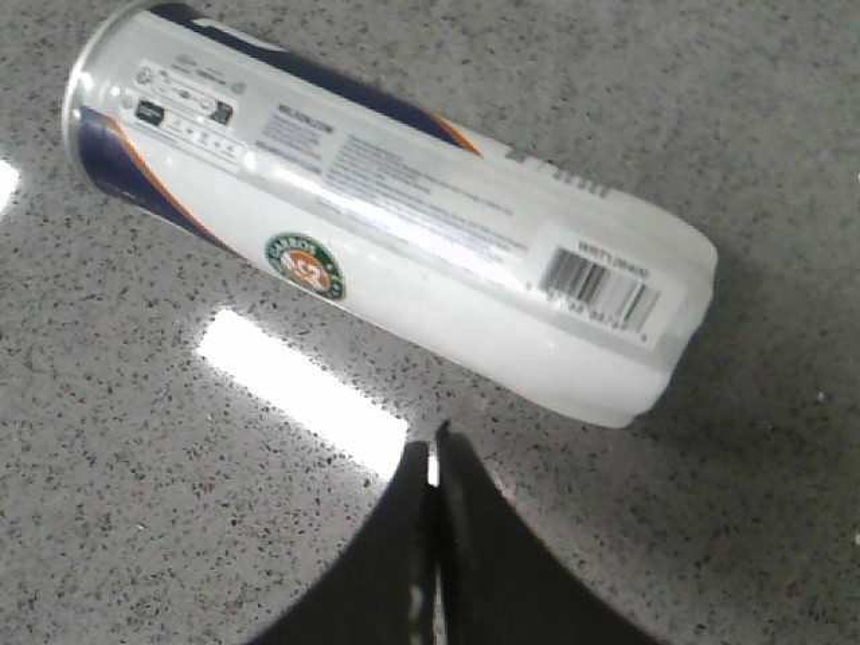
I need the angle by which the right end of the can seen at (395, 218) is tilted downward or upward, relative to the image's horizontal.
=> 25 degrees down
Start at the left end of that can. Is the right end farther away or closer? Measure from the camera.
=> closer
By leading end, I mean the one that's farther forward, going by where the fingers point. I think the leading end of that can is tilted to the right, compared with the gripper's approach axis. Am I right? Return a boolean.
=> false
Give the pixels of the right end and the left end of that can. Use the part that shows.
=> (685, 352) and (73, 68)
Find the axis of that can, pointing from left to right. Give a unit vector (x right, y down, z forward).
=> x=0.89, y=0.43, z=-0.13
